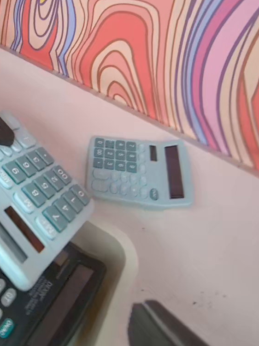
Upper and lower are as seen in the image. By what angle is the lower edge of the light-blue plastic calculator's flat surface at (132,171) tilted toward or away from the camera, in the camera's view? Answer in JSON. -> {"direction": "toward", "degrees": 38}
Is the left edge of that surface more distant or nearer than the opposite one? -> Nearer.
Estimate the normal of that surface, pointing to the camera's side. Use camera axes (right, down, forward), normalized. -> [0.17, -0.61, -0.78]
